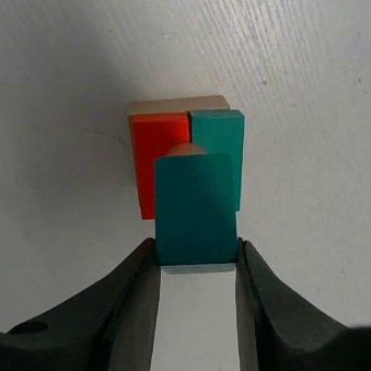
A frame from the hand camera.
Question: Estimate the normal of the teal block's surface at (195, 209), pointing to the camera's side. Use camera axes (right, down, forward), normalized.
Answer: (-0.08, -0.18, -0.98)

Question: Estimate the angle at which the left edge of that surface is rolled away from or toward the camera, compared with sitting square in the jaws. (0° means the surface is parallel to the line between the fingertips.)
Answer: 1° away from the camera

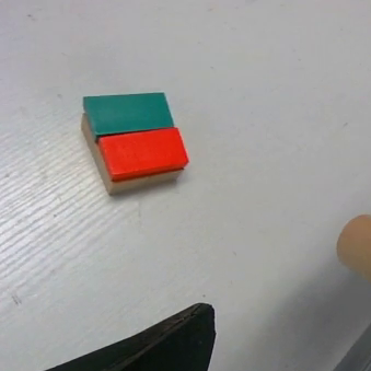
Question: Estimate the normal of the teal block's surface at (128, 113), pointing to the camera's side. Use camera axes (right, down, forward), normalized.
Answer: (0.23, -0.27, -0.94)

